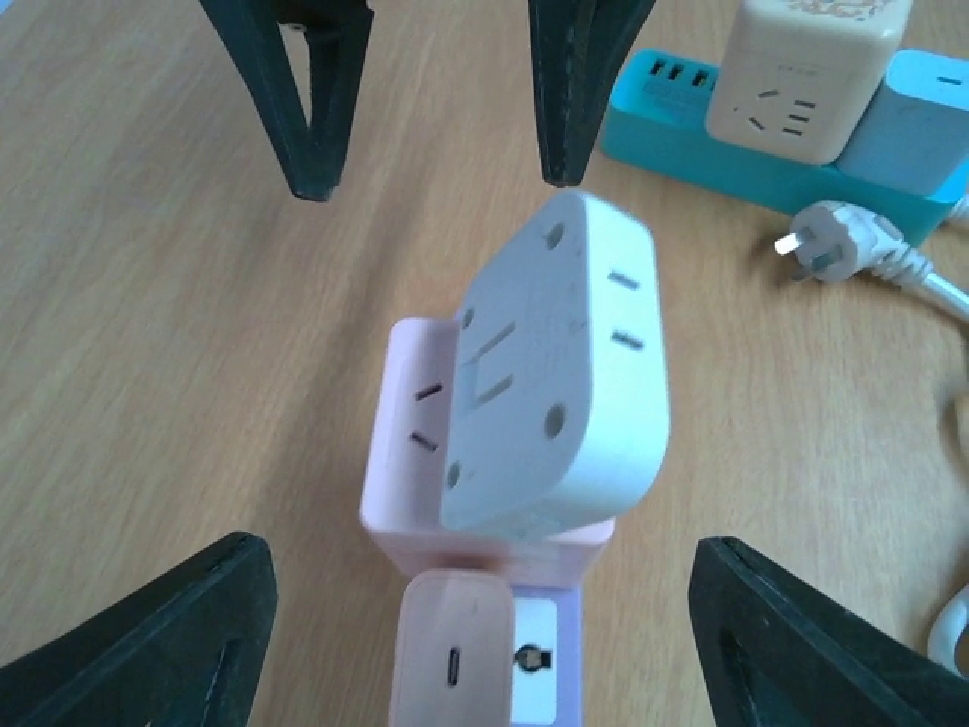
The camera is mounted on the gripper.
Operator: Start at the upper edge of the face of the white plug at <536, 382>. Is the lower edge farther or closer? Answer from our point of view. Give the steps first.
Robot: Normal (right, down, forward): [-0.85, -0.30, -0.43]
Result: Closer.
